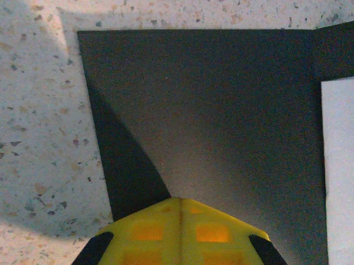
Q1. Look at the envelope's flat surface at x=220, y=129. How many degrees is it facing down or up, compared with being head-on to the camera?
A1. Down by 2 degrees.

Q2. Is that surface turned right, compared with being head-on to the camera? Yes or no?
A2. Yes.

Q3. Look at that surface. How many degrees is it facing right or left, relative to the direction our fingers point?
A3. Right by 24 degrees.

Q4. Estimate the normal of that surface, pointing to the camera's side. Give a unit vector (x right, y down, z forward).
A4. (0.36, 0.04, -0.93)

